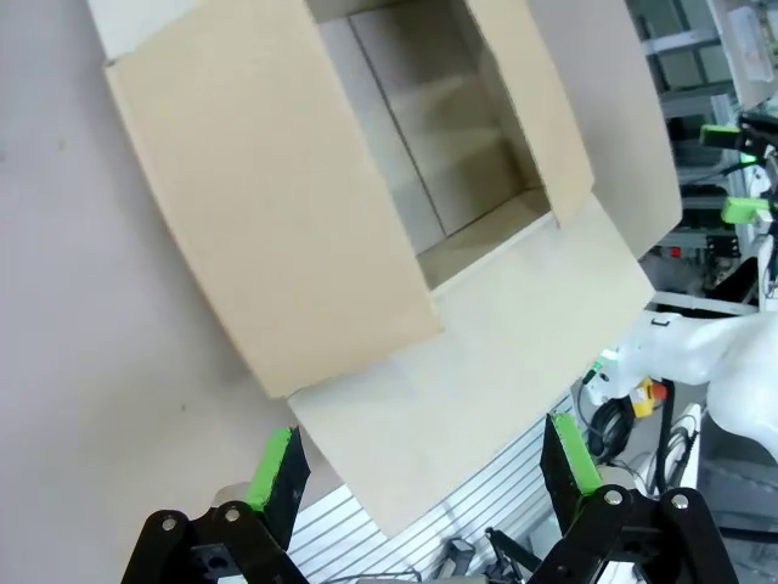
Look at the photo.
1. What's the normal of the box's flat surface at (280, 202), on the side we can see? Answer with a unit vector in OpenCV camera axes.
[0.00, 0.30, -0.96]
